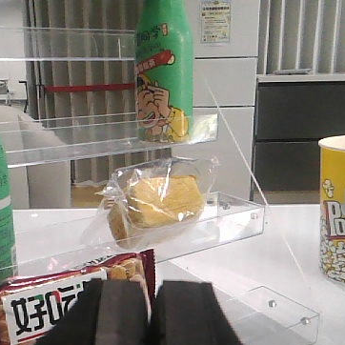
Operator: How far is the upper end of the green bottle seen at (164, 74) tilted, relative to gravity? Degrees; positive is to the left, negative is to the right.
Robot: -2
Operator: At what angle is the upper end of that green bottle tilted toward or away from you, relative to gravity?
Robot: 2° away.
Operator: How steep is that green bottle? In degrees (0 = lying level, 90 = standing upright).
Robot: 88°.
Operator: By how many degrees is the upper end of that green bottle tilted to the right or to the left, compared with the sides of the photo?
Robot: 1° right.
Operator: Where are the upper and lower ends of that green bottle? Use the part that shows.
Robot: (166, 0) and (163, 141)
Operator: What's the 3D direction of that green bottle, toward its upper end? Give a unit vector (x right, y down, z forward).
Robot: [0.02, -0.98, -0.19]
